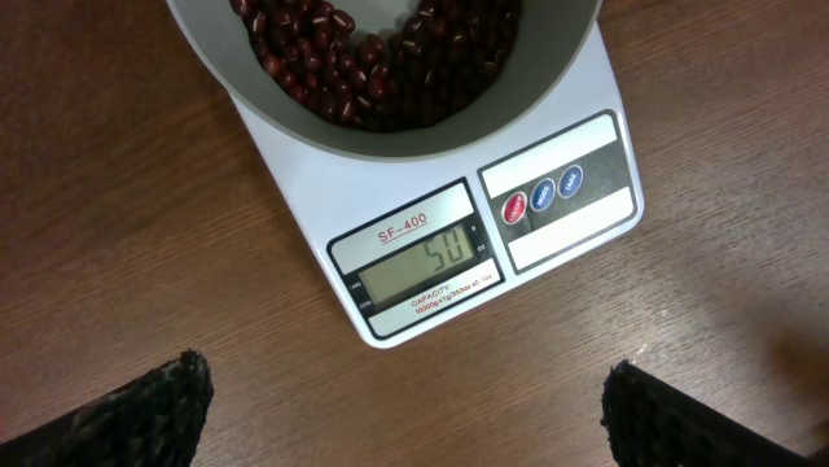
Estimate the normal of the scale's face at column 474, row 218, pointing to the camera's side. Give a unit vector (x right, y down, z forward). x=0.17, y=0.28, z=-0.95
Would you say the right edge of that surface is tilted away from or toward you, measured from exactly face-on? Away.
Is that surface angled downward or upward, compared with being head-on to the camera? Down.
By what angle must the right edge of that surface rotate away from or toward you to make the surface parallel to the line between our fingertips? Turn it toward me by 10 deg.
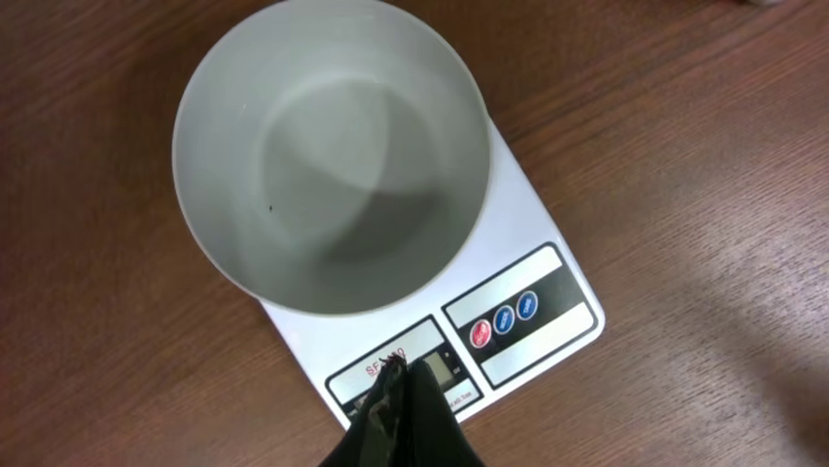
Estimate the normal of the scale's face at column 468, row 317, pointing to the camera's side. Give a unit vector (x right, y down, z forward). x=0.05, y=0.11, z=-0.99
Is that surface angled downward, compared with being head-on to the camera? Yes.
